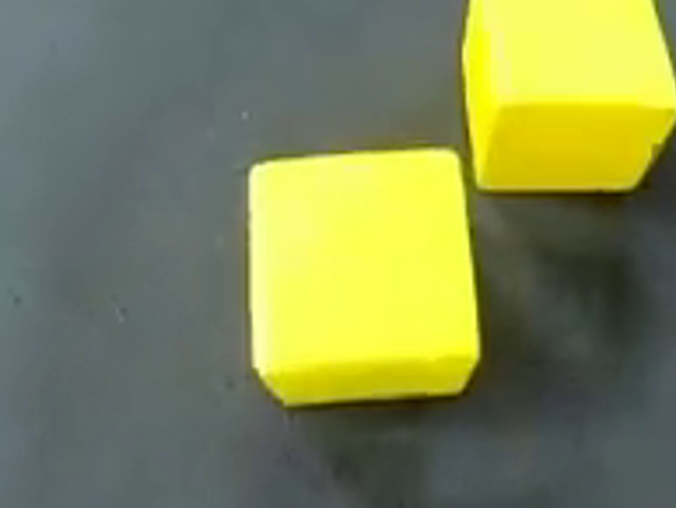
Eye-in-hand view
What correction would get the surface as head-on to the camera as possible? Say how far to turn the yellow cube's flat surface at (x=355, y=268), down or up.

Turn it 19° down.

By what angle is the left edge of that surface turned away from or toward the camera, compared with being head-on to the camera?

4° away.

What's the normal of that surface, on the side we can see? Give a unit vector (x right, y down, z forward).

[-0.09, -0.34, -0.94]

